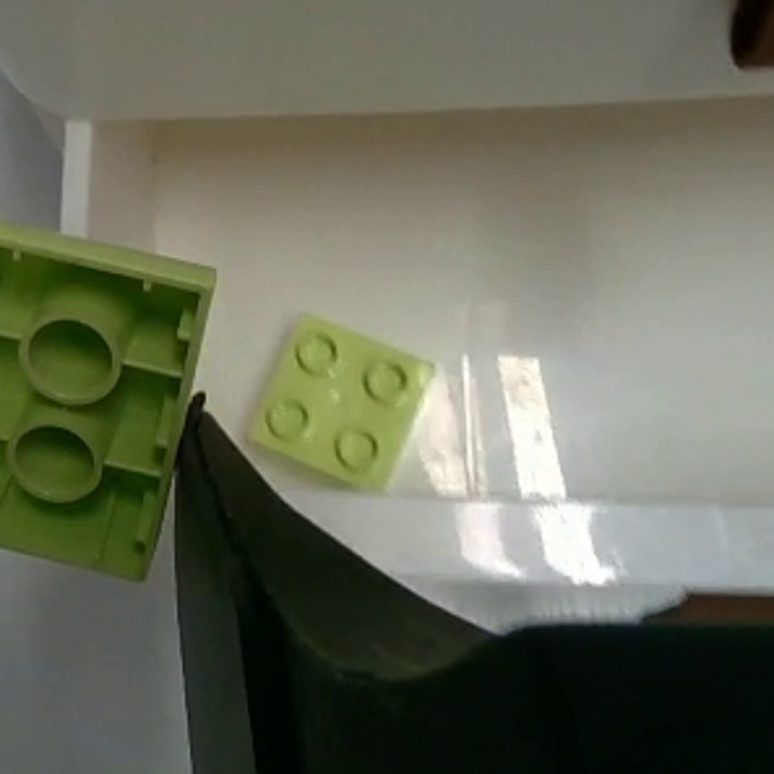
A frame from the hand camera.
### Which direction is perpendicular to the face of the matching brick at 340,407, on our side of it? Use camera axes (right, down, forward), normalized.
[0.10, -0.35, -0.93]

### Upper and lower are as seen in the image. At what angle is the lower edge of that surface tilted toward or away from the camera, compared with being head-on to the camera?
toward the camera by 19°

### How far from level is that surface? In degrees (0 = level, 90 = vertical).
9°

